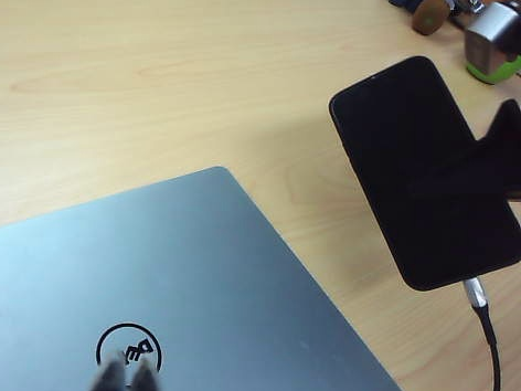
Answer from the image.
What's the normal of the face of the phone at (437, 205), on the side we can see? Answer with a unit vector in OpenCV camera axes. x=-0.37, y=-0.14, z=-0.92
